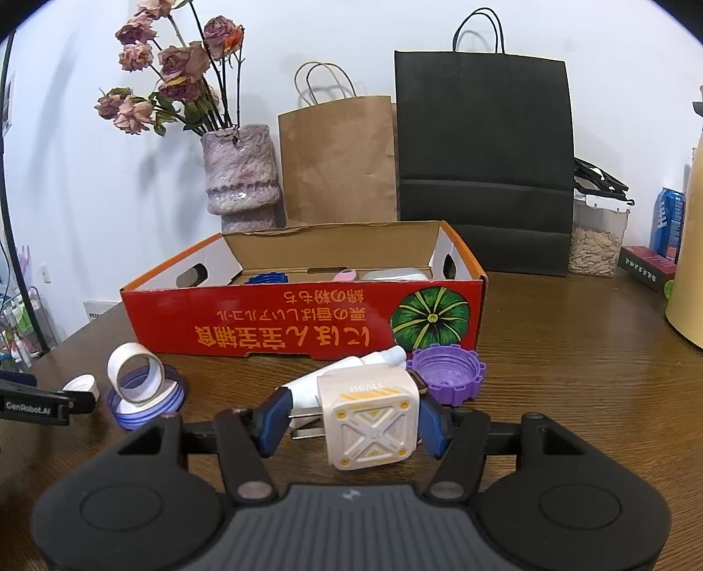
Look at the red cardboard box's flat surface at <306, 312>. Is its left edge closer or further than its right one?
Further.
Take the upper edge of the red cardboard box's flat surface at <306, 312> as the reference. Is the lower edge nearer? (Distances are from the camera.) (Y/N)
N
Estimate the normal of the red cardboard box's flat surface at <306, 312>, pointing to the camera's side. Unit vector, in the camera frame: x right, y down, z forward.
(-0.12, 0.42, -0.90)
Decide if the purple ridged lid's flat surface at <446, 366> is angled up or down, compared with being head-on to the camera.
Up.
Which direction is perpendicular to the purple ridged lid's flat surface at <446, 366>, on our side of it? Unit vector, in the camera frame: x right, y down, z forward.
(-0.06, -0.88, -0.48)
